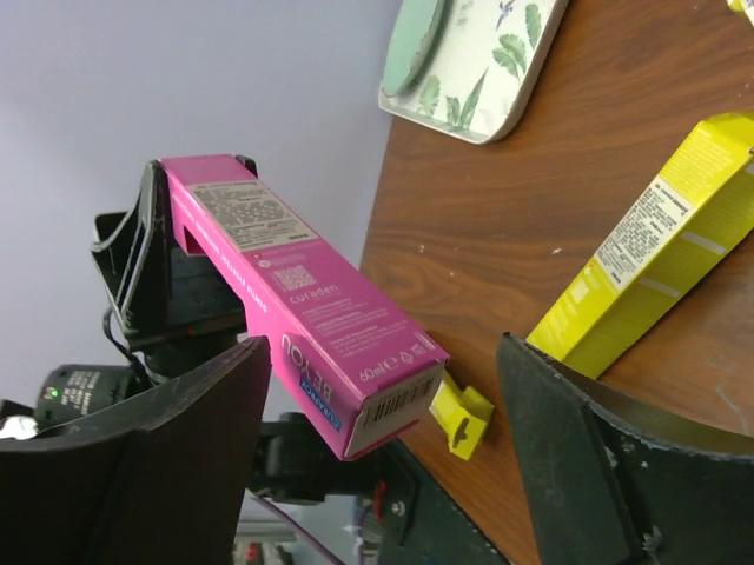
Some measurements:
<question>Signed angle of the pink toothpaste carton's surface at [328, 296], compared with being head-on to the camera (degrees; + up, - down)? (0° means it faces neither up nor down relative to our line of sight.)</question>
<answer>50</answer>
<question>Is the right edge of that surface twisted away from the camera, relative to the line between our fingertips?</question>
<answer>Yes</answer>
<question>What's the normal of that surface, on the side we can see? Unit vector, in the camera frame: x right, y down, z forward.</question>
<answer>(0.13, -0.78, -0.61)</answer>
